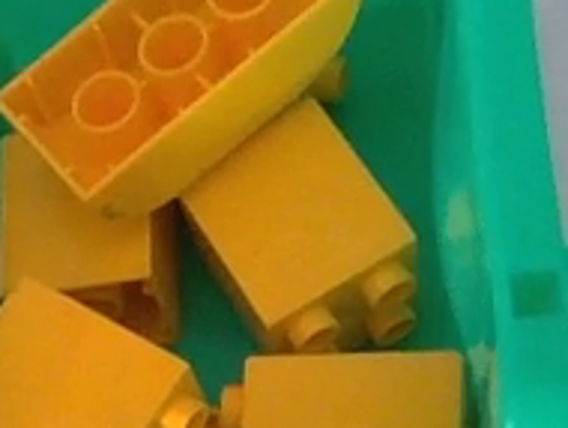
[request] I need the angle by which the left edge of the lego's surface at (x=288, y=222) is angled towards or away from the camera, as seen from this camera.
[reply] 8° away from the camera
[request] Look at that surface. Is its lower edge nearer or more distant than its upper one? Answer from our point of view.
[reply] nearer
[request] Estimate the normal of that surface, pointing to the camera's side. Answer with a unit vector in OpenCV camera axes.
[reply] (-0.12, -0.44, -0.89)
